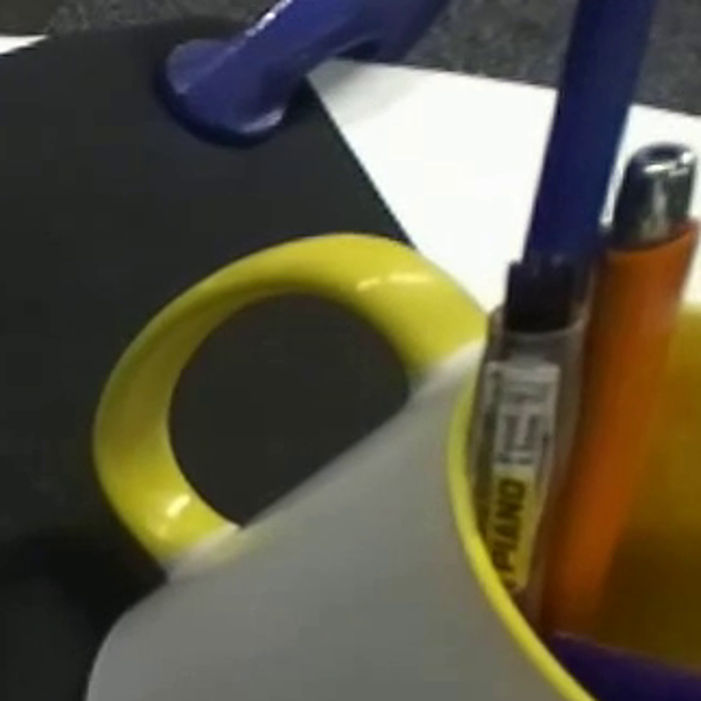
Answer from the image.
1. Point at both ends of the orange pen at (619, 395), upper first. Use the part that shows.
(673, 144) and (568, 633)
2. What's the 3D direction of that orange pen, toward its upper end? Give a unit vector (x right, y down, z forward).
x=0.01, y=-0.76, z=-0.65
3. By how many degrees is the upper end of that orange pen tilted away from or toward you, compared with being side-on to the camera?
42 degrees toward
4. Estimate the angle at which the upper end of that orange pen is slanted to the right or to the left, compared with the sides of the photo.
12 degrees right
